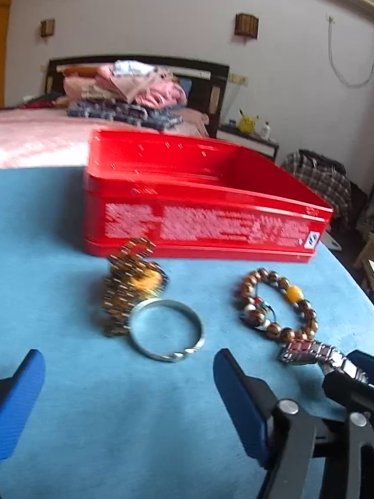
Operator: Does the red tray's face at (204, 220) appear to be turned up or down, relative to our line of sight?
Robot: down
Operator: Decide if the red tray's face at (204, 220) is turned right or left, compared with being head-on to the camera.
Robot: right
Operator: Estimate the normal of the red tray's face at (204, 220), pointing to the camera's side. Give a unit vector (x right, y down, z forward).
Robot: (0.26, 0.57, -0.78)
